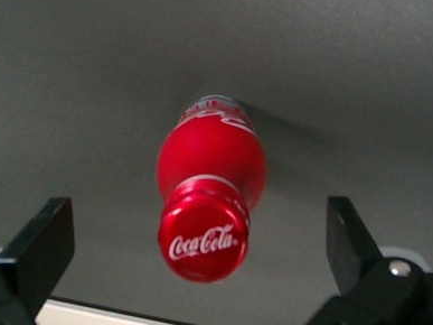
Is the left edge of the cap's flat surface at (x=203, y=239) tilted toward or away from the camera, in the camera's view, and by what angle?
away by 2°
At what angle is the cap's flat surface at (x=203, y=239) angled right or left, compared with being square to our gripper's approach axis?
right by 1°
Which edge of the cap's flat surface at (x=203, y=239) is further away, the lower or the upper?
lower
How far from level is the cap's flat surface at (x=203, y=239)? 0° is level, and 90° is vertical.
1°
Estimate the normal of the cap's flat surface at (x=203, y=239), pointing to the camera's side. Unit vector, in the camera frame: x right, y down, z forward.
[-0.01, 0.27, -0.96]
